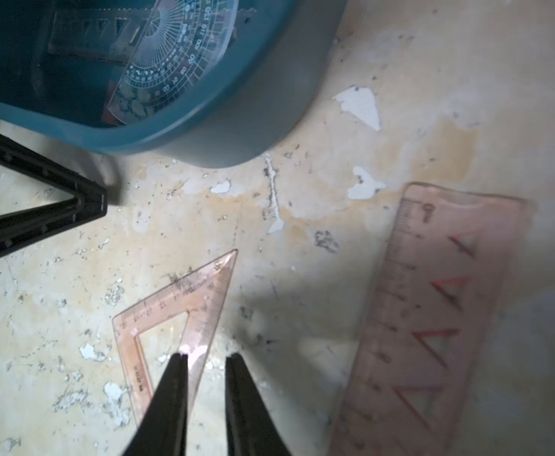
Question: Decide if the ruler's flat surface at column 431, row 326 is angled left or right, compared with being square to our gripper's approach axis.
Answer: Left

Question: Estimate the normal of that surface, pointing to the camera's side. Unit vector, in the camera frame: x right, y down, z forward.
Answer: (-0.21, -0.06, -0.98)

